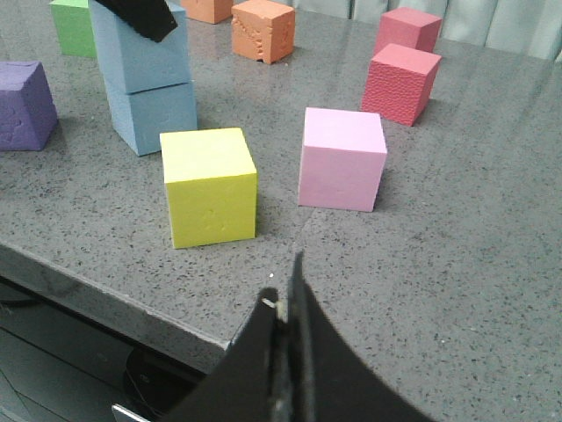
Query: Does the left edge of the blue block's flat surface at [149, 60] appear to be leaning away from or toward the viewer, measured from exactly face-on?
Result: toward the viewer
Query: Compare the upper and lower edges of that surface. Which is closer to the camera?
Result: the upper edge
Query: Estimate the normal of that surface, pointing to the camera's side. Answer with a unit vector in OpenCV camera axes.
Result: [0.59, 0.58, -0.56]
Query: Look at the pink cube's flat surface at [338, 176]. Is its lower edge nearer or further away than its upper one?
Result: further away
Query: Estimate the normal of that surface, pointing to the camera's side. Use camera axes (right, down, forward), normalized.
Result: [-0.07, 0.67, -0.74]
